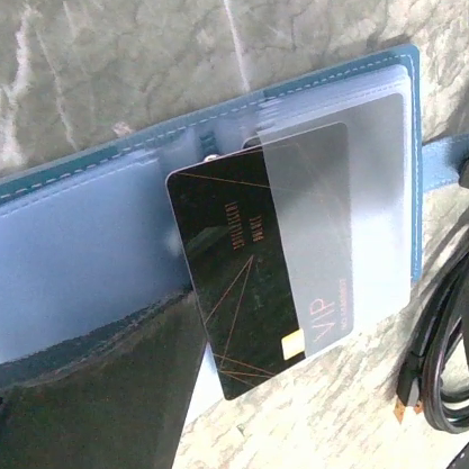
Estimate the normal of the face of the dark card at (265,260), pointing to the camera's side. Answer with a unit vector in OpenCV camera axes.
(0.47, 0.38, -0.80)
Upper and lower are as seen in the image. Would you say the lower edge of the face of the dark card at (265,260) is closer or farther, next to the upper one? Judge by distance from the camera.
farther
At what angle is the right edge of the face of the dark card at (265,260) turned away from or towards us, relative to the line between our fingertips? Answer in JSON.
{"direction": "away", "degrees": 40}
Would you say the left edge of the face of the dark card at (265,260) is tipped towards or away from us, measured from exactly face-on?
towards
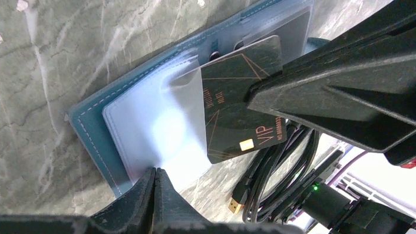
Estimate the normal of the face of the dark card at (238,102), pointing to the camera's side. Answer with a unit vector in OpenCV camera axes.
(0.23, 0.58, -0.78)
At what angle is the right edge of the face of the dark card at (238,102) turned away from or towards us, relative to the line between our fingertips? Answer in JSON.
{"direction": "away", "degrees": 6}
